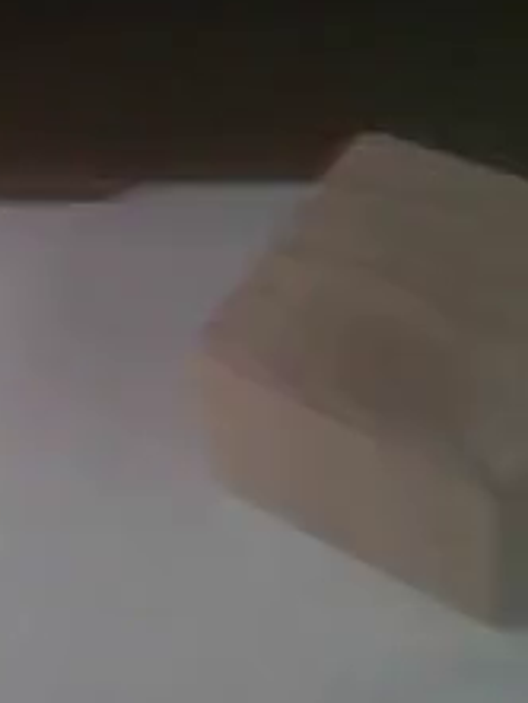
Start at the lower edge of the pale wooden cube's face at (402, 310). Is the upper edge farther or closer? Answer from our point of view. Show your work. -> Normal (right, down, forward): x=-0.11, y=-0.52, z=-0.85
Result: farther
